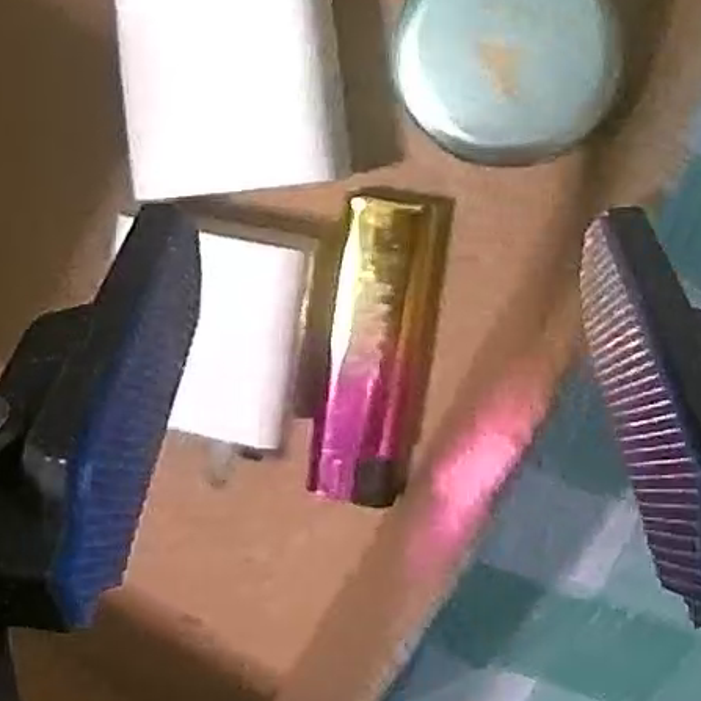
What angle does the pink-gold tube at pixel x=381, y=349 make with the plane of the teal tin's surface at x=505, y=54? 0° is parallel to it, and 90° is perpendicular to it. 4 degrees
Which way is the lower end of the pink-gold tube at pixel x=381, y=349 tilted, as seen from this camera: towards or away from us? away
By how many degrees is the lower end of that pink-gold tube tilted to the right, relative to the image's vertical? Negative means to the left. -9
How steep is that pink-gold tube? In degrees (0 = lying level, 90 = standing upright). 2 degrees
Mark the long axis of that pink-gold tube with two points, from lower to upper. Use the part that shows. x=355, y=506 and x=405, y=191
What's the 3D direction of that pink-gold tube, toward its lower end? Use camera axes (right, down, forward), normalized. [-0.15, 0.97, 0.20]
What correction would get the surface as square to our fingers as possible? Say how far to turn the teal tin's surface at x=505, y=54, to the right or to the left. turn it 9 degrees right
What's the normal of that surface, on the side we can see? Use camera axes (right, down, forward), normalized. [-0.18, 0.23, -0.96]
